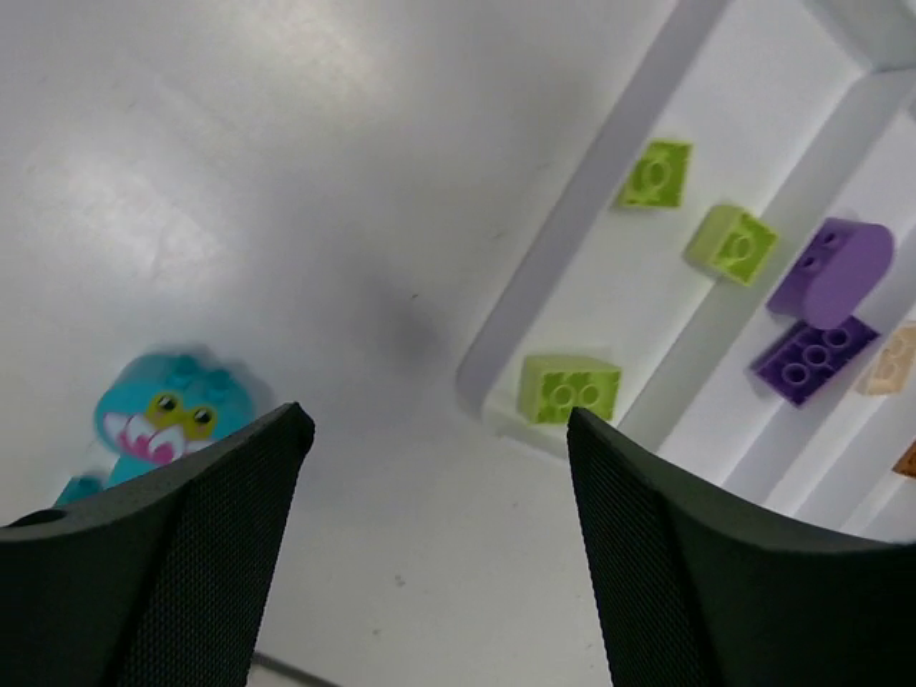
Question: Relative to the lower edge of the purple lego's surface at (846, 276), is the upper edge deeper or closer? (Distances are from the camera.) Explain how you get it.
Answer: Normal (right, down, forward): x=0.25, y=0.34, z=-0.91
Result: closer

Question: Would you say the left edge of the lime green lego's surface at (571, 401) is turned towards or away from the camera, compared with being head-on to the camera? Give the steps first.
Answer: Normal (right, down, forward): x=0.26, y=0.31, z=-0.91
Result: towards

